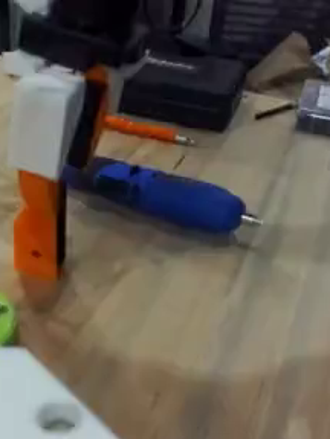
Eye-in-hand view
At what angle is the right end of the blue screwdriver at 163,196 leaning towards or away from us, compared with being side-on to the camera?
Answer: 21° towards
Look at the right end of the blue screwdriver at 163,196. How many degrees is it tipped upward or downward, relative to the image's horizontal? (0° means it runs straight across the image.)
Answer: 18° down
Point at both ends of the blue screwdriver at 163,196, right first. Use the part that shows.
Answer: 259,226 and 68,165
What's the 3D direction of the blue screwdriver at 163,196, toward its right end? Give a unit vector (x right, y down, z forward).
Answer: x=0.89, y=0.30, z=-0.34
